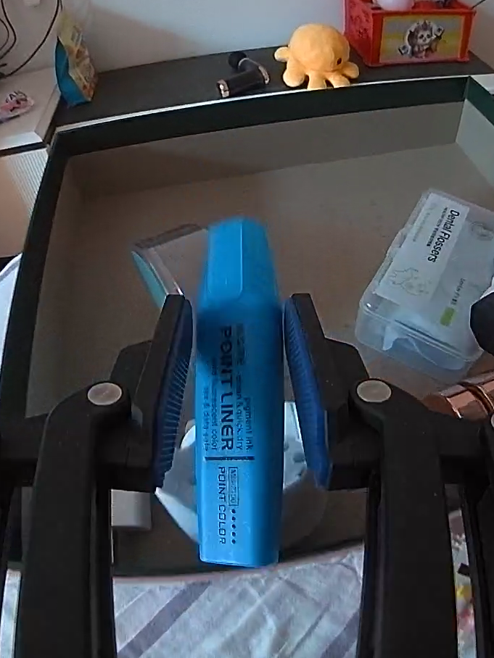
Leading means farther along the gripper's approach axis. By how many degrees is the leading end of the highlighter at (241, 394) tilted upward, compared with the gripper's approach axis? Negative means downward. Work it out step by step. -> Ends: upper (240, 217); lower (241, 567)
Axis, lower to upper (right, down, forward): [-0.01, -0.95, 0.30]
Fingers: [-0.04, -0.54, 0.84]
Result: 40
